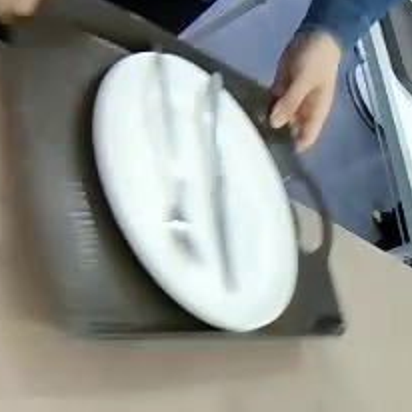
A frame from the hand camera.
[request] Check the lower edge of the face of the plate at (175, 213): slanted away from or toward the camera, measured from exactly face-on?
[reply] Toward the camera
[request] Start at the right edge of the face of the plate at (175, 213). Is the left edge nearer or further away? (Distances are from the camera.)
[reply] Nearer
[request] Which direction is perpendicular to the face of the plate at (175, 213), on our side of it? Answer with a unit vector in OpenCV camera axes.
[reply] [0.73, -0.36, -0.58]
